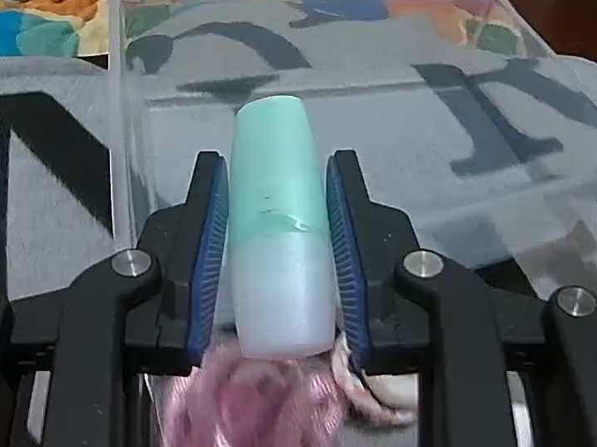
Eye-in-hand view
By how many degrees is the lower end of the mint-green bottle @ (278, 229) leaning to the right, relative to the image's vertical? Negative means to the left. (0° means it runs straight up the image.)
4
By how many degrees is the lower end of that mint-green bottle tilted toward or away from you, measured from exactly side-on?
24 deg toward
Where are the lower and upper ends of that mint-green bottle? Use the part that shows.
(288, 360) and (269, 96)
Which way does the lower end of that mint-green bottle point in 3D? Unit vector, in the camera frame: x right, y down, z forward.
(0.09, 0.92, -0.39)
